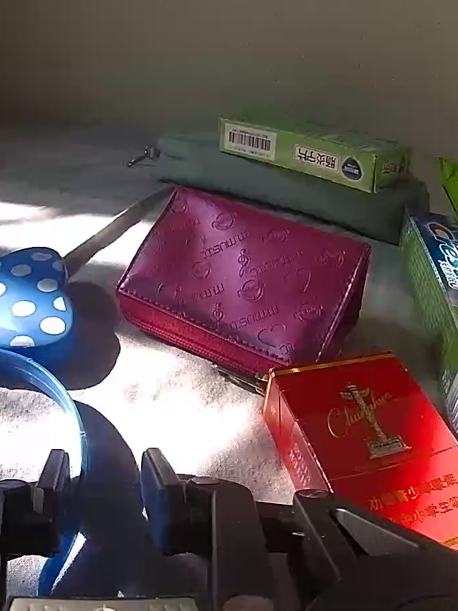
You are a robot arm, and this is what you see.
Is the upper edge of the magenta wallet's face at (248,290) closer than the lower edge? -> No
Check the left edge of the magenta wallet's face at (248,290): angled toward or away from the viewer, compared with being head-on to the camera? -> Away from the viewer
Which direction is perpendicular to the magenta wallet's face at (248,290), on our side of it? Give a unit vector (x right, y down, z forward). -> x=-0.20, y=-0.42, z=-0.88
